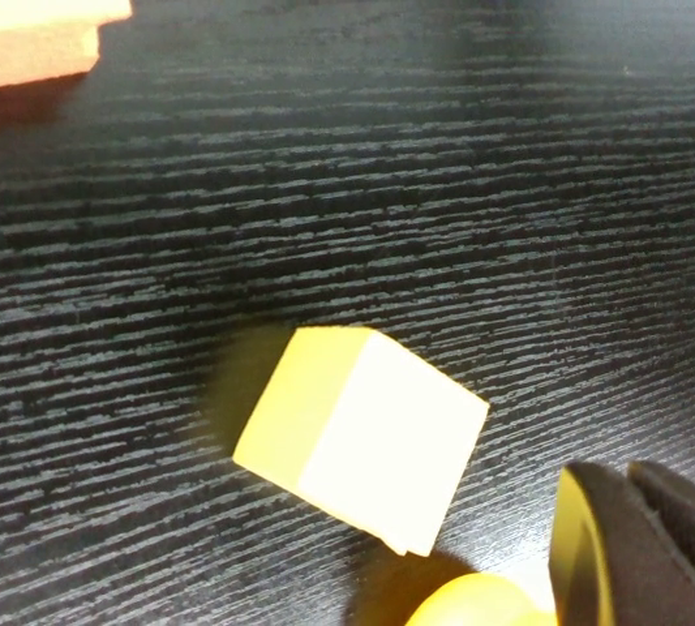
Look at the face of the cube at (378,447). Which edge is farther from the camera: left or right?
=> Right.
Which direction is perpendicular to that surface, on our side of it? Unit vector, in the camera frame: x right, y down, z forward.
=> (0.49, 0.00, -0.87)
